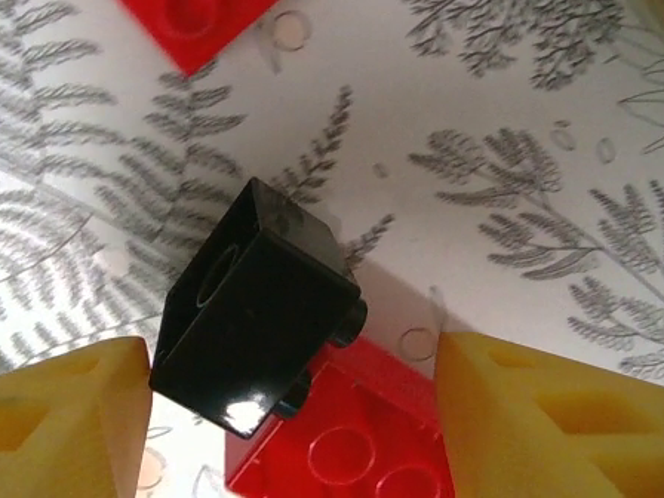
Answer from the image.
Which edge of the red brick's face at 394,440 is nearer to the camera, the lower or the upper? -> upper
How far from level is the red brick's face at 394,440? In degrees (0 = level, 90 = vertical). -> 6 degrees
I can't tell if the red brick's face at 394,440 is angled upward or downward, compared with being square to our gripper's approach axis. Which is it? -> up
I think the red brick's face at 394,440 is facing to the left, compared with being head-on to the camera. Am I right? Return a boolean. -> false
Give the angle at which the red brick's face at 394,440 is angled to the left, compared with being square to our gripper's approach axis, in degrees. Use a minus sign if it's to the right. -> -10
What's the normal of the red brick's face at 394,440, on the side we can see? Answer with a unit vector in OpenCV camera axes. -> (0.23, 0.28, -0.93)
